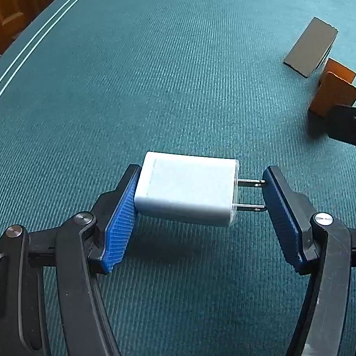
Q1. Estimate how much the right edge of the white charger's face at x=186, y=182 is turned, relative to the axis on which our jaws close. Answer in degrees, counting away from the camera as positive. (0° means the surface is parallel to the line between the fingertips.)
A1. -3

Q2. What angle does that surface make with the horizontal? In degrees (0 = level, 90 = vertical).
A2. 6 degrees

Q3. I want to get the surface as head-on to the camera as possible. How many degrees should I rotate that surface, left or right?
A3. Turn it right by 5 degrees

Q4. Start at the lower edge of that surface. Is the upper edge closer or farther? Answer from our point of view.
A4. Farther

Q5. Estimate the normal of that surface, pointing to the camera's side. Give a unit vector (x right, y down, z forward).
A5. [-0.12, -0.40, -0.91]

